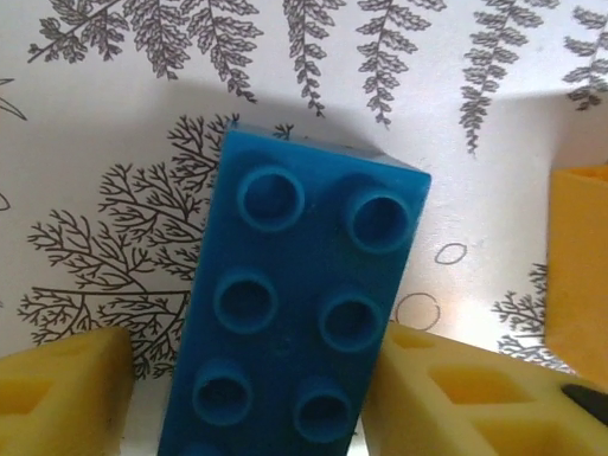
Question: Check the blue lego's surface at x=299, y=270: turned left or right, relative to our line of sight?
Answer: Right.

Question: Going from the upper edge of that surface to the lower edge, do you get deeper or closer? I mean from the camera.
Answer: Deeper.

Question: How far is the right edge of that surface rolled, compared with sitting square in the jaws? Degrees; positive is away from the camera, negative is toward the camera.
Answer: 1

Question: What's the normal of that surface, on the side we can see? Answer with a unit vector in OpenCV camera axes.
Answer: (0.15, 0.32, -0.94)

